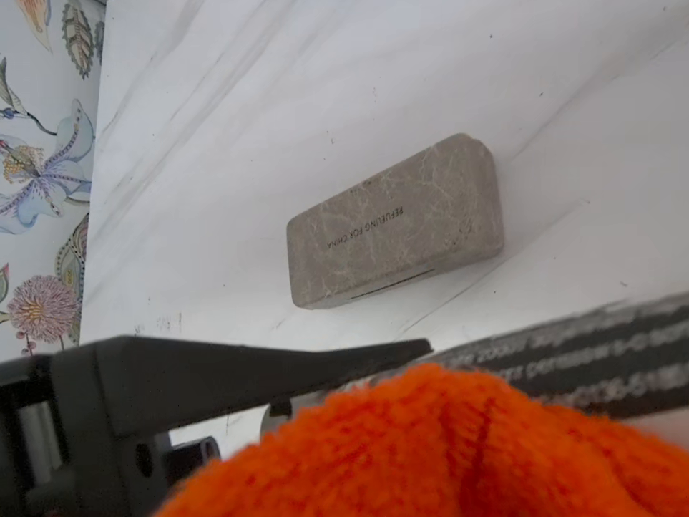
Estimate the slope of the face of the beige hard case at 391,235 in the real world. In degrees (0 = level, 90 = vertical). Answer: 1 degree
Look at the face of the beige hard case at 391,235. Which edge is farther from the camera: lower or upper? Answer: The upper edge
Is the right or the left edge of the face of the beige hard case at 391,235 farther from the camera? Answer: The left edge
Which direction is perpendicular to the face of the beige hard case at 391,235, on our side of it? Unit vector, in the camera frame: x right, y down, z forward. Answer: x=-0.70, y=-0.17, z=-0.69
